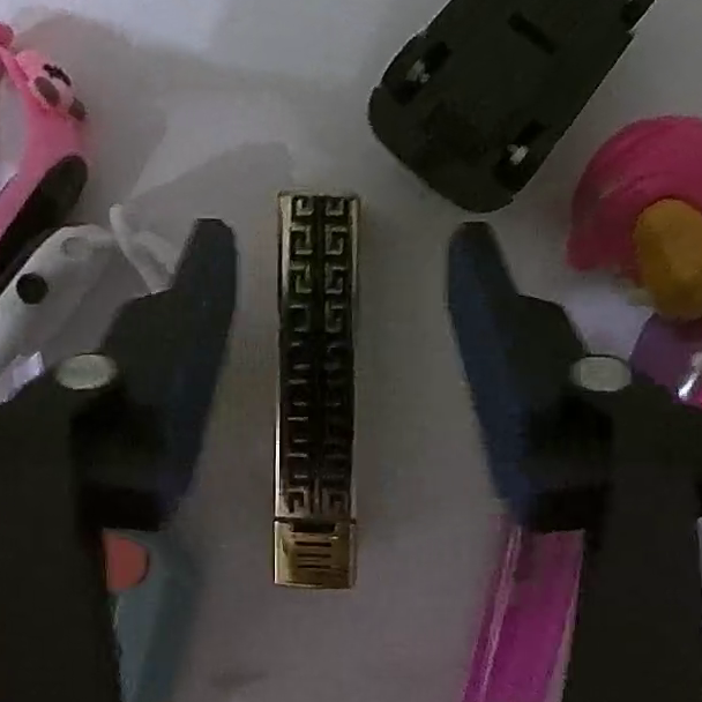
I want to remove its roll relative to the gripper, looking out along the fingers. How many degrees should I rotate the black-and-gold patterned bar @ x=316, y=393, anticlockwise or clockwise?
0 degrees.

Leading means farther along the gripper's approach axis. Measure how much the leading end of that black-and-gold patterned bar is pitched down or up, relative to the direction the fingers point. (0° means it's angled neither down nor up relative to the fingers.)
58 degrees up.

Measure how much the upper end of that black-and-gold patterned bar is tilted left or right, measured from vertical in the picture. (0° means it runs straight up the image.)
0 degrees.

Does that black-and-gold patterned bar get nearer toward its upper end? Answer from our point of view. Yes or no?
Yes.

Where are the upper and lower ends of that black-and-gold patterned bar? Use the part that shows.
x=317, y=192 and x=315, y=590

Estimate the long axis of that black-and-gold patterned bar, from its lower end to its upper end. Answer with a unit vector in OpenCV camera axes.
[0.01, -0.99, -0.12]

